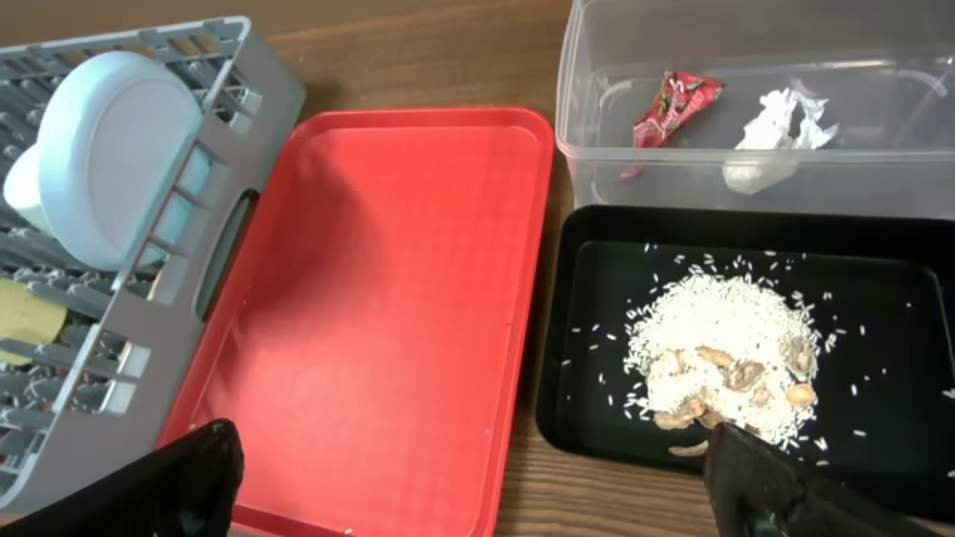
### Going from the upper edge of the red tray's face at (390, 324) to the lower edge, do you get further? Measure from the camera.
no

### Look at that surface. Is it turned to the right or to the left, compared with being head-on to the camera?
to the left

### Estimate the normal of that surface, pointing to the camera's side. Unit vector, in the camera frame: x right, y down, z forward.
[-0.23, -0.43, -0.88]

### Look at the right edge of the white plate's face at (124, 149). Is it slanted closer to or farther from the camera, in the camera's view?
farther from the camera

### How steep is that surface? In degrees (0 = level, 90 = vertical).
75 deg

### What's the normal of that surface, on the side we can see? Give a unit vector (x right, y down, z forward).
[0.99, 0.16, -0.04]

